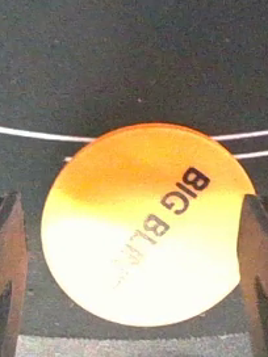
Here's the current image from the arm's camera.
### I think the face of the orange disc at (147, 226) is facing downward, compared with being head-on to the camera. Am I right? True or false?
True.

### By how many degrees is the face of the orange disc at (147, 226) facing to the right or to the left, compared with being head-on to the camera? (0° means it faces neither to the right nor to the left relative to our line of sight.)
4 degrees to the right.

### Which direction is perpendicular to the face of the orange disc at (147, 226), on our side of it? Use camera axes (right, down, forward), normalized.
x=0.04, y=0.41, z=-0.91

